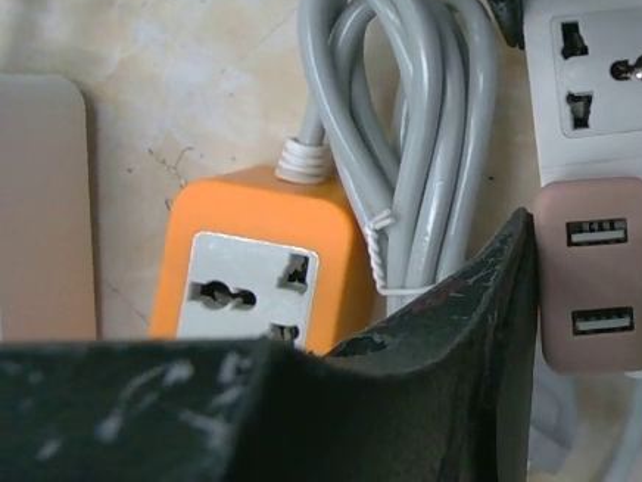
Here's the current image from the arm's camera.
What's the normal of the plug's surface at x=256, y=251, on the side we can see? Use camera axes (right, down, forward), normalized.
[-0.38, 0.20, -0.91]
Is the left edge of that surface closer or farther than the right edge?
Farther.
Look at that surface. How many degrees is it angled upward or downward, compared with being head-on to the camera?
Down by 13 deg.
